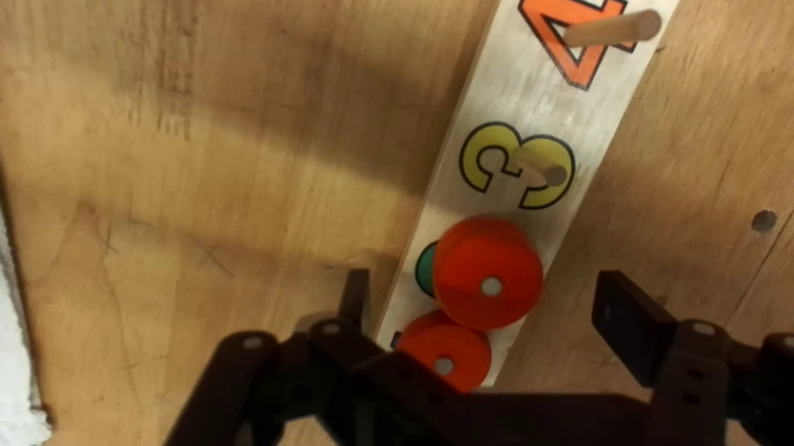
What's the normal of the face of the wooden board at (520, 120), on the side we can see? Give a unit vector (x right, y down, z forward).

x=0.02, y=0.33, z=-0.94

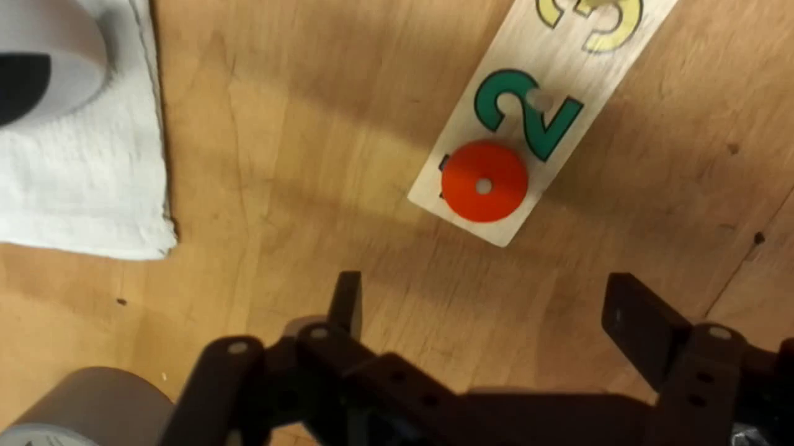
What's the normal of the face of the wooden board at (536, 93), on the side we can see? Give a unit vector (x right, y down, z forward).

x=-0.13, y=0.36, z=-0.92

